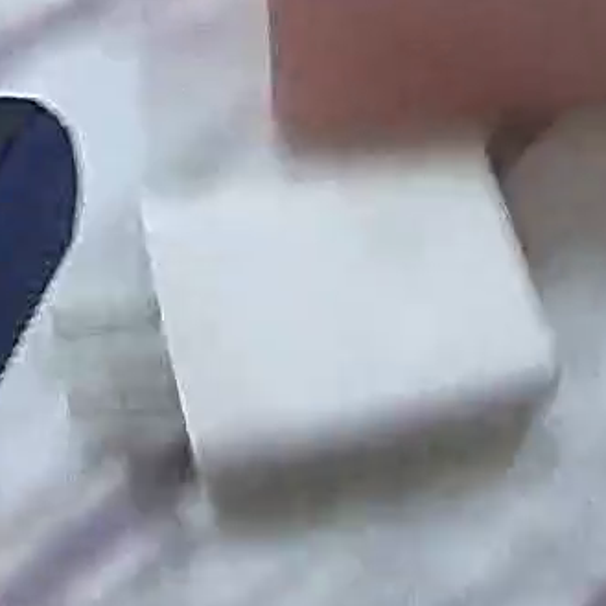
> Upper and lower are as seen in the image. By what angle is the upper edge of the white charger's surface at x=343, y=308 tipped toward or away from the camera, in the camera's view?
18 deg away from the camera.
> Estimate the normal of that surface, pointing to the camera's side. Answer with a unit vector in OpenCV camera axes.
(0.00, -0.31, -0.95)
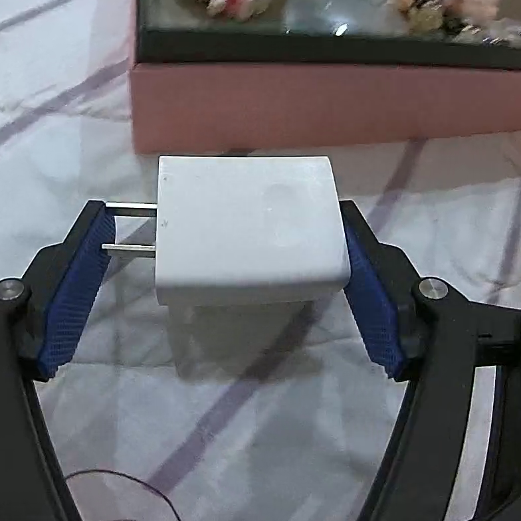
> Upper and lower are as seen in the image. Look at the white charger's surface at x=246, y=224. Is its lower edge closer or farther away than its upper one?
Closer.
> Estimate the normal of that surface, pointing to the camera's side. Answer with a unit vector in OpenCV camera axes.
(0.16, -0.29, -0.94)
